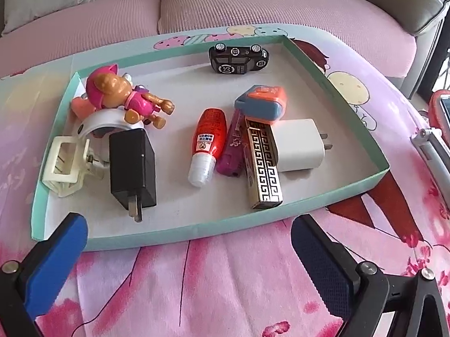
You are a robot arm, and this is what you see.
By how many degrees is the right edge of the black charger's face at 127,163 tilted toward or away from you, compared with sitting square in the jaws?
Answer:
Toward by 7 degrees
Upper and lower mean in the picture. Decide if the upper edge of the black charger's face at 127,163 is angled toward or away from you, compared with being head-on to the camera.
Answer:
Away
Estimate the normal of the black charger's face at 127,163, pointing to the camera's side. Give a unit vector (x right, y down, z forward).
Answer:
x=0.03, y=-0.42, z=-0.91
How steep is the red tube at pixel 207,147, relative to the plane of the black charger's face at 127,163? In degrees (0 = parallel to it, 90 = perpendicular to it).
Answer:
3 degrees
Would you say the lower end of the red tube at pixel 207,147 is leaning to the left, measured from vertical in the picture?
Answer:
Yes
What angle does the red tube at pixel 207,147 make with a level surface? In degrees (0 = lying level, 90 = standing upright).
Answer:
6 degrees
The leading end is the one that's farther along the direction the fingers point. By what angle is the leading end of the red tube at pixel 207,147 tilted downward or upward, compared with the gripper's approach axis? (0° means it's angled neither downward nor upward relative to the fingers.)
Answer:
Up by 42 degrees
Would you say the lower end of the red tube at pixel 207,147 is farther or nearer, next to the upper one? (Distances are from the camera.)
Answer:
Nearer
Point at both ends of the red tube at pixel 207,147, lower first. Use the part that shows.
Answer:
197,187 and 217,108
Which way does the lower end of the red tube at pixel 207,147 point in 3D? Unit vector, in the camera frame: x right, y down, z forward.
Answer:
x=-0.17, y=0.86, z=-0.47
